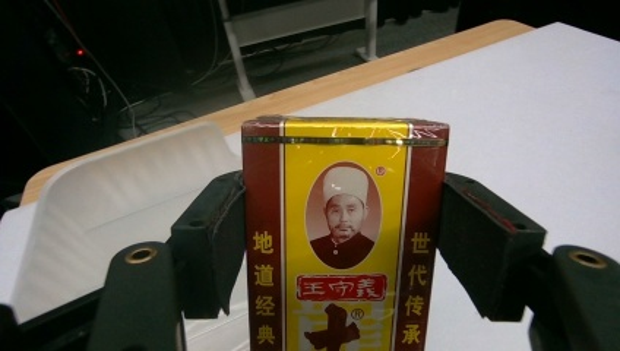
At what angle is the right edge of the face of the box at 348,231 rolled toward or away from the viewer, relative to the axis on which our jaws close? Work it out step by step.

Normal (right, down, forward): (0.00, 0.17, -0.99)
Line between the fingertips: (1.00, 0.00, 0.00)
Result: 0 degrees

